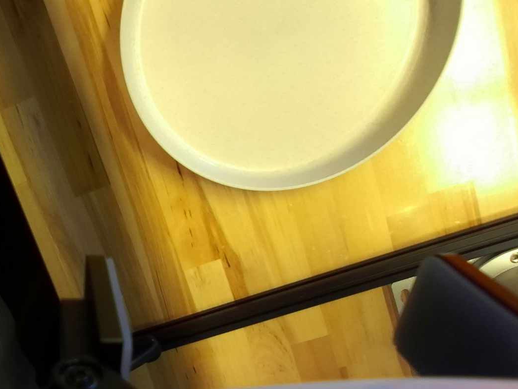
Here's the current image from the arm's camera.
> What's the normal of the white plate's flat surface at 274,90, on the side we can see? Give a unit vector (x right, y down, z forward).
[0.23, 0.12, -0.96]
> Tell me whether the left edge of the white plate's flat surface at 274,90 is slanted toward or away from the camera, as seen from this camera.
Toward.
